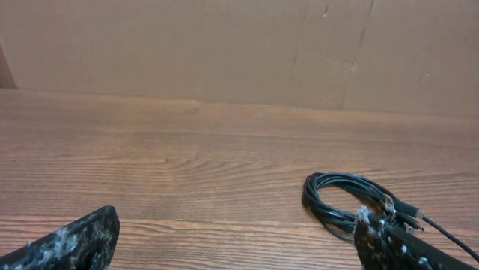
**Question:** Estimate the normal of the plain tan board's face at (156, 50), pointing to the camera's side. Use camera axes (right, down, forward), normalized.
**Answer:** (0.05, 0.48, -0.88)

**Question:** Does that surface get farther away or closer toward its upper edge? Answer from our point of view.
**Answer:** closer

